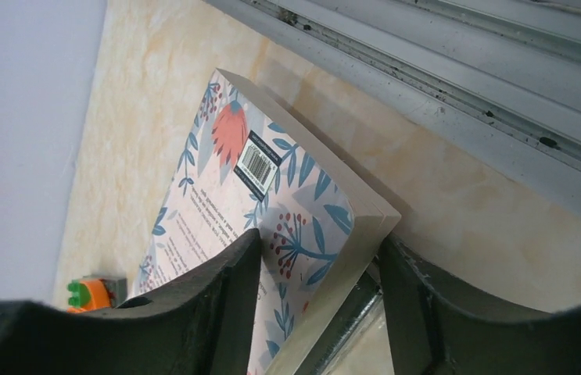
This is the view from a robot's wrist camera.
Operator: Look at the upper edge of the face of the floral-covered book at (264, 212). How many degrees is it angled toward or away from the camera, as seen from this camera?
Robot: 4° away.
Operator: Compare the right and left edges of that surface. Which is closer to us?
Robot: Right.
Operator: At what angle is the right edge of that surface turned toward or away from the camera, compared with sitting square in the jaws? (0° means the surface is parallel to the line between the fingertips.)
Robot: 38° toward.
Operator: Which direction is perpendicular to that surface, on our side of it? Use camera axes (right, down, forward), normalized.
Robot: [-0.69, -0.10, -0.71]
